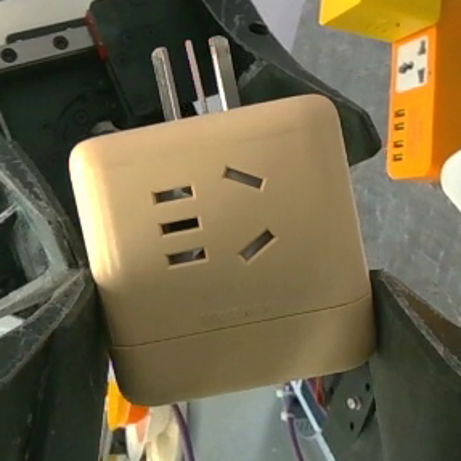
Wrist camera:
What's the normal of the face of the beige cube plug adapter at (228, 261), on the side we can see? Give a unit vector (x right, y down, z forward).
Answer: x=-0.03, y=0.12, z=-0.99
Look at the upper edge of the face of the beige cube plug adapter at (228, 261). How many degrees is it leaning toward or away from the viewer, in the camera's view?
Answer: Toward by 10 deg
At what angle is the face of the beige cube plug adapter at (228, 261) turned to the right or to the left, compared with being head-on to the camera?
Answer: Left by 2 deg
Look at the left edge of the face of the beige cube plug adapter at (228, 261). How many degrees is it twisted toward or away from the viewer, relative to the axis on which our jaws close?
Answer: 0 deg
